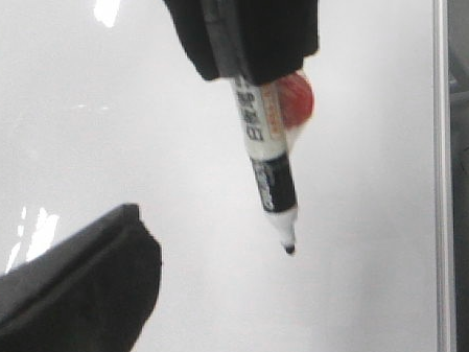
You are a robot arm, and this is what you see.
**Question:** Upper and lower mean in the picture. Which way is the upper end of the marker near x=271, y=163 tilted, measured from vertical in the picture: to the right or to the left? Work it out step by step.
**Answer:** Ends: upper x=252, y=73; lower x=290, y=255
Result: left

